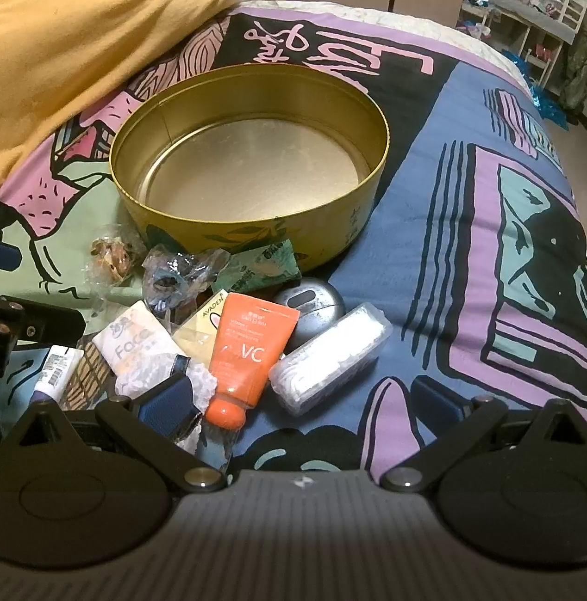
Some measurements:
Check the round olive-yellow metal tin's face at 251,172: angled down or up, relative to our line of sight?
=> Up
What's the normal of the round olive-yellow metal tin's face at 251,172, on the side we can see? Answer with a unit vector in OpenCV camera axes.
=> [0.00, -0.44, -0.90]
